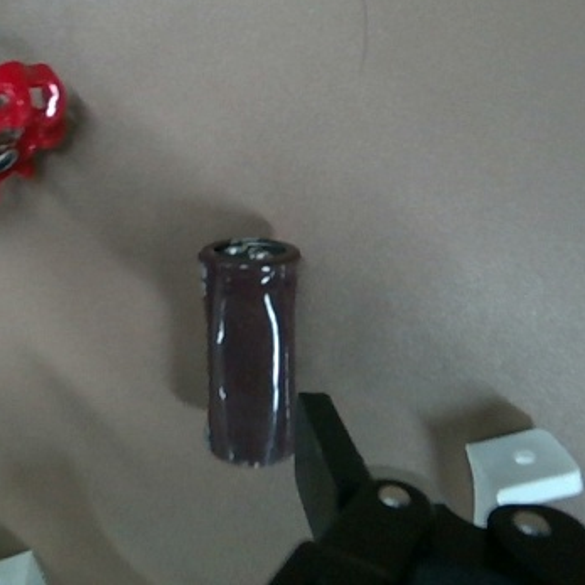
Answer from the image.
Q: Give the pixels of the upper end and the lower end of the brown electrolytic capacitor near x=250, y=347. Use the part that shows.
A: x=245, y=238 and x=254, y=464
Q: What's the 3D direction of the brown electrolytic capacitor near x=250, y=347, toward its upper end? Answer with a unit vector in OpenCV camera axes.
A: (-0.02, -0.96, -0.28)
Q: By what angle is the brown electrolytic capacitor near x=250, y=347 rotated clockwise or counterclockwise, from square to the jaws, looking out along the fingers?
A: 2° counterclockwise
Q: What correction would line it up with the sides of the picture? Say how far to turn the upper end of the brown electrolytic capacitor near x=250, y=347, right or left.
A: Turn it 2° right
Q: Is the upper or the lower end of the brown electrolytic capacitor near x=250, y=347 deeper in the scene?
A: Lower
